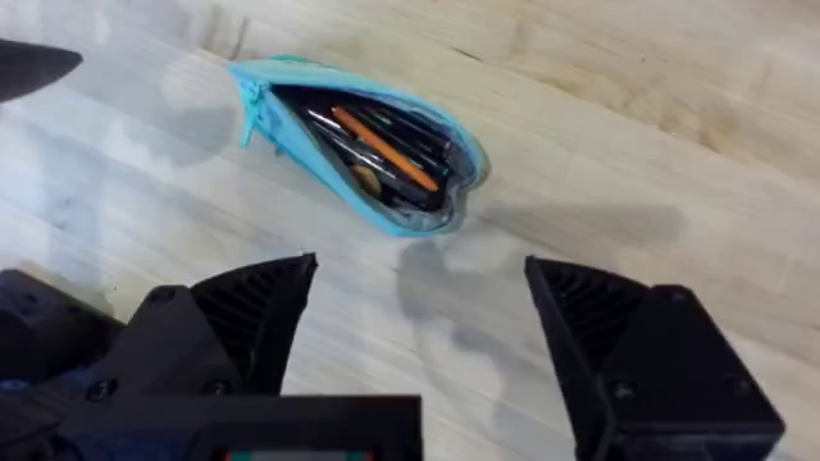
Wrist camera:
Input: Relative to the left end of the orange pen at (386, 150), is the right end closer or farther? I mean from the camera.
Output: closer
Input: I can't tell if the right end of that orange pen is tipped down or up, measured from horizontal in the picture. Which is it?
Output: down
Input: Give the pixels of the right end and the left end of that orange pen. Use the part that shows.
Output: (437, 190) and (332, 108)
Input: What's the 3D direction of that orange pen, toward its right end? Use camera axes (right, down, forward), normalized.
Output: (0.78, 0.62, -0.08)
